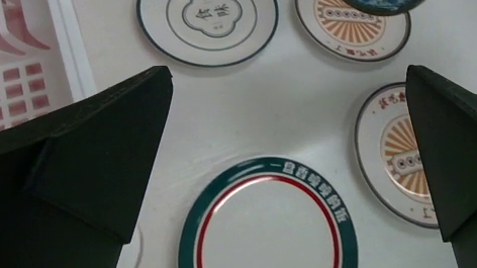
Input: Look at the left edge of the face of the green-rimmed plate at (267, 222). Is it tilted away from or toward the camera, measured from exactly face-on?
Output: Toward.
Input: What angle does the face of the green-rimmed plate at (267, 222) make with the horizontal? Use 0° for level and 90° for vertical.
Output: 3 degrees.
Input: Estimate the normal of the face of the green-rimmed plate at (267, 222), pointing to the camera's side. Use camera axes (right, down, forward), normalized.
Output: x=0.12, y=-0.28, z=-0.95
